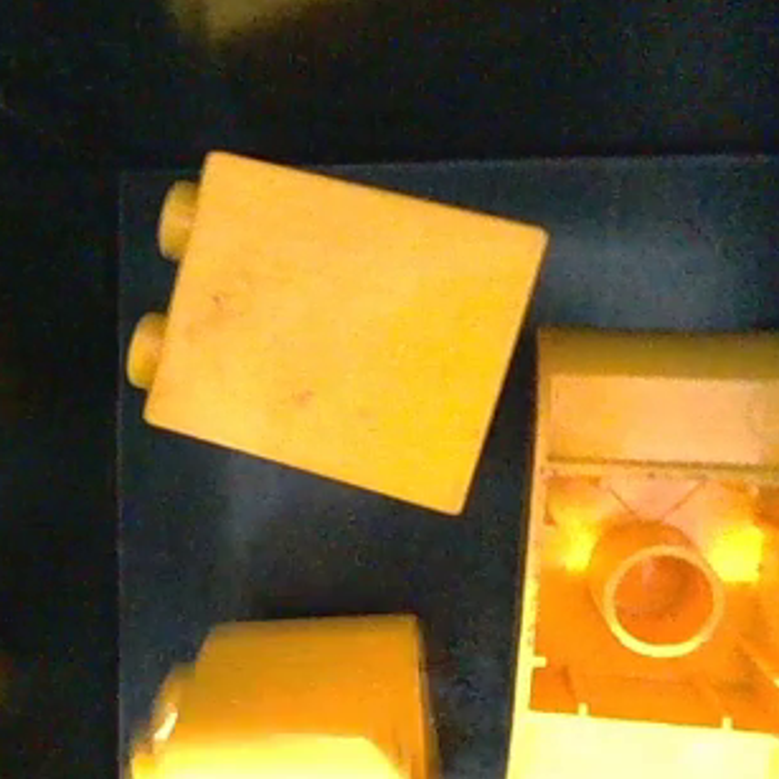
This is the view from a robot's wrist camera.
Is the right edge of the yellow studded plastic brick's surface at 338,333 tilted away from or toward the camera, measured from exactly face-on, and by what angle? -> 7° toward
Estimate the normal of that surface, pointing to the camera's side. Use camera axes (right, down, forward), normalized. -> [-0.07, 0.04, -1.00]
